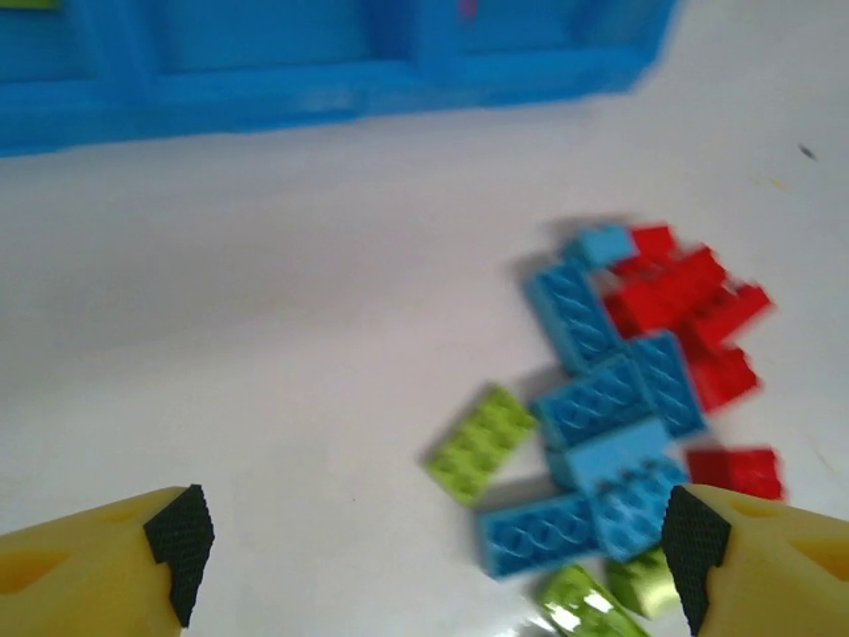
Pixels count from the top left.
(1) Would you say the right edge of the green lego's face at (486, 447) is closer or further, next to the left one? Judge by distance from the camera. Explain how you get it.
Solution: Normal (right, down, forward): [0.21, -0.25, -0.94]
Result: Further
